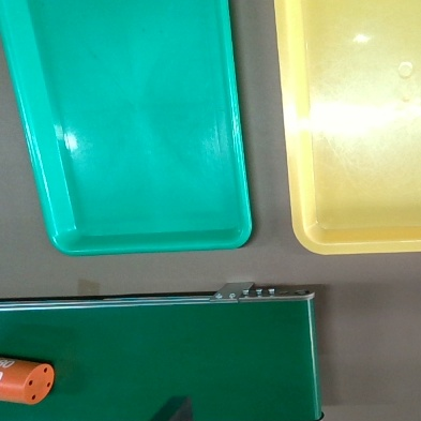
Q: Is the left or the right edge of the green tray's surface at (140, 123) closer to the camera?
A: Right.
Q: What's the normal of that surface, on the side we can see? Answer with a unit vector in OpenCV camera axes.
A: x=-0.37, y=0.13, z=-0.92
